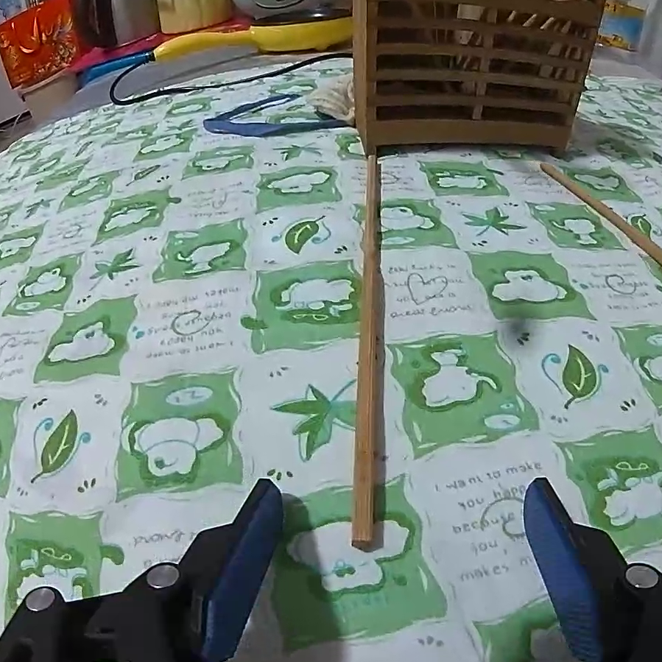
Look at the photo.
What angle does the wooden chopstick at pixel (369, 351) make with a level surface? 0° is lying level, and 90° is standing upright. 0 degrees
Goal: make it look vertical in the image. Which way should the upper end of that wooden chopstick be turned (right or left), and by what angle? Turn it left by 1 degree
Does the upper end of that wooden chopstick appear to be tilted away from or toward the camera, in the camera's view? Away
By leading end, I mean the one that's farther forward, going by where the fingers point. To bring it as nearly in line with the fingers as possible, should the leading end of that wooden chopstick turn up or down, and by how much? Turn it down by 37 degrees
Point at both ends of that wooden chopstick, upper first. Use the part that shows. (375, 154) and (367, 549)
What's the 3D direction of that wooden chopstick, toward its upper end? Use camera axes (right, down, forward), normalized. x=0.07, y=-0.73, z=0.68
